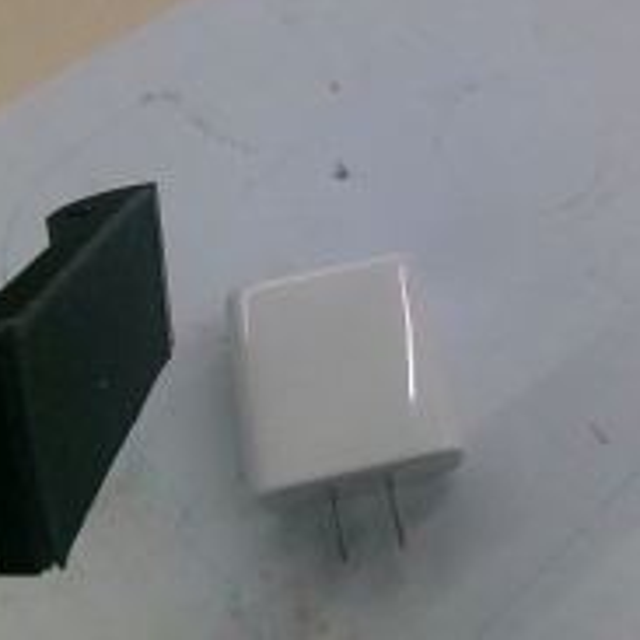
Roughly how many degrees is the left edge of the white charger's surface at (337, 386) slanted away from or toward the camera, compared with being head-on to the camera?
6 degrees away
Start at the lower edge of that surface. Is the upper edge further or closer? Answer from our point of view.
further
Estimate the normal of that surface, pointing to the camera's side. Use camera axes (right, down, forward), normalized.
x=-0.12, y=-0.39, z=-0.91
